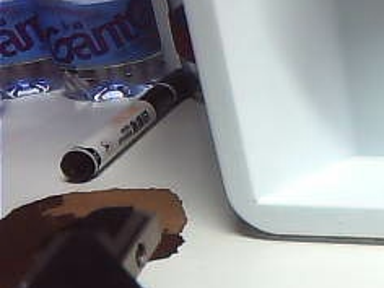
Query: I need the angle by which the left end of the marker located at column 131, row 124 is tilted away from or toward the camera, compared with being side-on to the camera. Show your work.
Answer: Ends: left column 66, row 177; right column 192, row 73
Axis, right to left (right, down, forward): (-0.37, 0.42, -0.83)
Result: Toward the camera by 55°.
